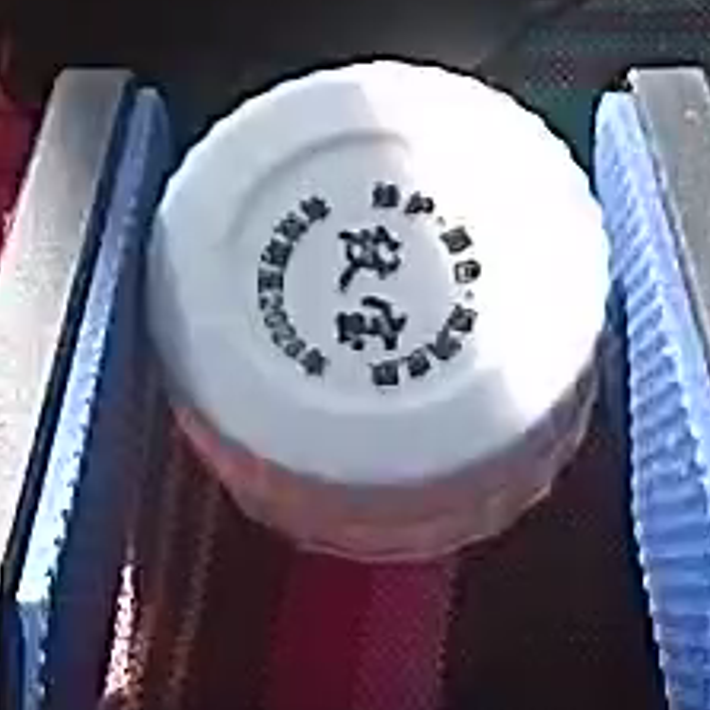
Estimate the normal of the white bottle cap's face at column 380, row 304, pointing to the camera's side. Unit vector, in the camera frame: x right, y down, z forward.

(-0.01, -0.23, -0.97)

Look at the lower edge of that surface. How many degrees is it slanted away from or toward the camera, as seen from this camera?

Toward by 15 degrees.

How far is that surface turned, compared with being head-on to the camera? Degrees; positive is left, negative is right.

0

